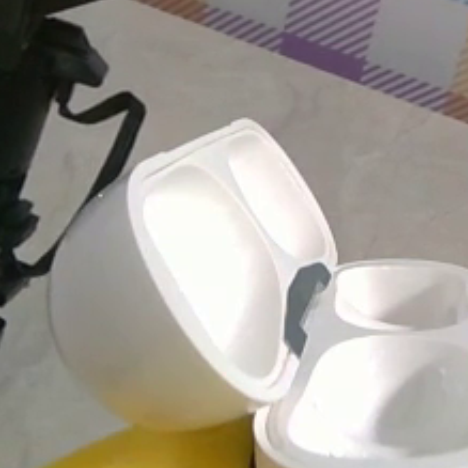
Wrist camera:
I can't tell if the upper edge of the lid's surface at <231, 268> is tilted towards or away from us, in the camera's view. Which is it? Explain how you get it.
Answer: Normal (right, down, forward): (0.74, -0.54, -0.40)
Result: Away
